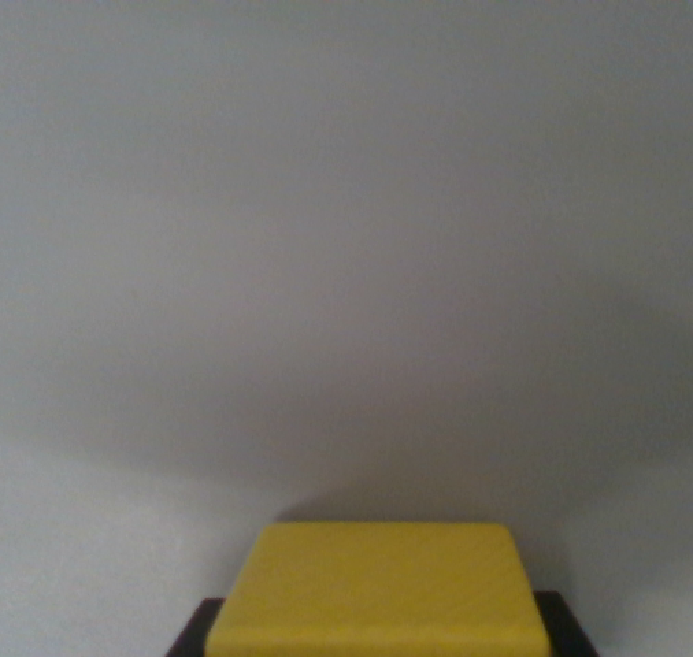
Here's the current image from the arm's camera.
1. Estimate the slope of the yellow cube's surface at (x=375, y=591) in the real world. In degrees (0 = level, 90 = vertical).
86 deg
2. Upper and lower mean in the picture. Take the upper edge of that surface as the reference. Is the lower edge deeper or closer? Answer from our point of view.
closer
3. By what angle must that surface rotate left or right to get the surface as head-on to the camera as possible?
turn it left by 1 deg
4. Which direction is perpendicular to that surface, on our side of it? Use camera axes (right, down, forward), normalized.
[0.00, -0.99, -0.16]
